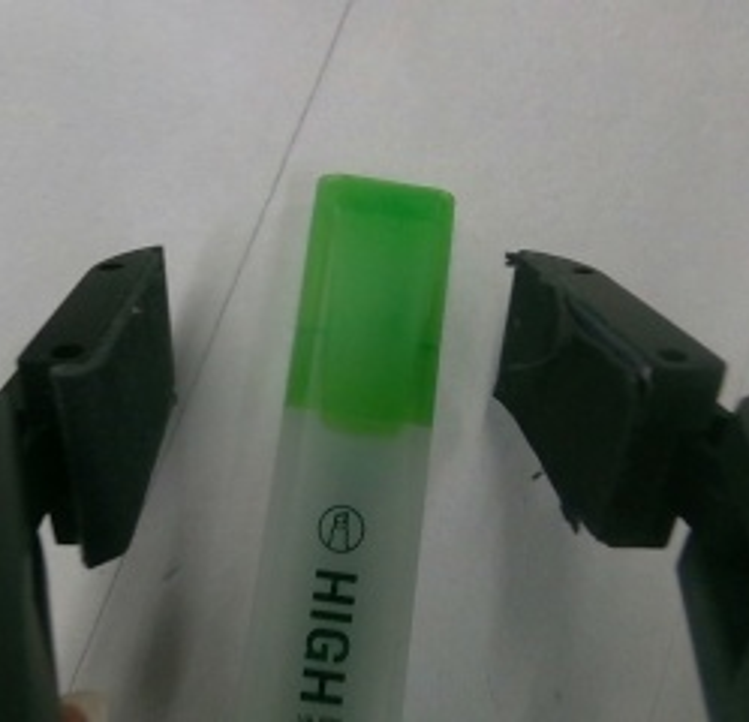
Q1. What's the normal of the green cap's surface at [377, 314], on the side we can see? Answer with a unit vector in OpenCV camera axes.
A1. [0.16, -0.16, -0.97]

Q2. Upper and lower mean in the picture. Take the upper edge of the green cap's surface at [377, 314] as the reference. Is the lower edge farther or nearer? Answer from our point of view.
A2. Nearer

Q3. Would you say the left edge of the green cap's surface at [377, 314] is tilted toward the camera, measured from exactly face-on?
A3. Yes

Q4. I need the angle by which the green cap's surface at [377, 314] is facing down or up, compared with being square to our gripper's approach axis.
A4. 27 degrees up

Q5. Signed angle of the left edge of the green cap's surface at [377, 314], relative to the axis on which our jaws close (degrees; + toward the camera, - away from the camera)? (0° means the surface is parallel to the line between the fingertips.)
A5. 2

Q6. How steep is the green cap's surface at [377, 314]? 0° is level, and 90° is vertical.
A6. 1 degree

